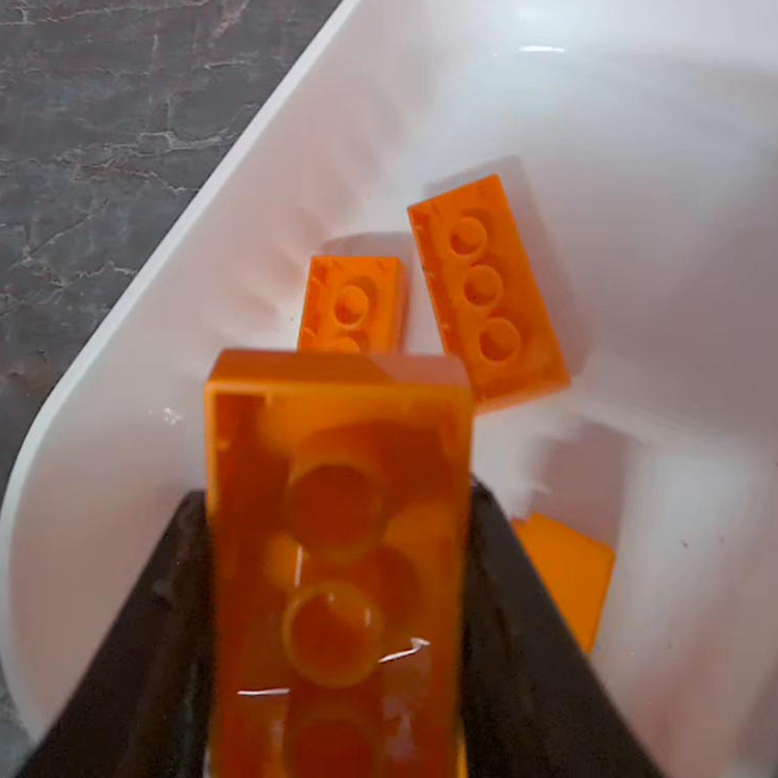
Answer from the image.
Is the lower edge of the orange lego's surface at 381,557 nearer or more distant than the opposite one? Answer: More distant.
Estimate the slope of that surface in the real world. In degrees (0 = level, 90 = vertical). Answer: 34°.
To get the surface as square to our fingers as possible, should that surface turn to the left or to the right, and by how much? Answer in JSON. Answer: {"turn": "right", "degrees": 4}
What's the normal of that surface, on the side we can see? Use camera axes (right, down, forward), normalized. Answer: [0.04, 0.30, -0.95]
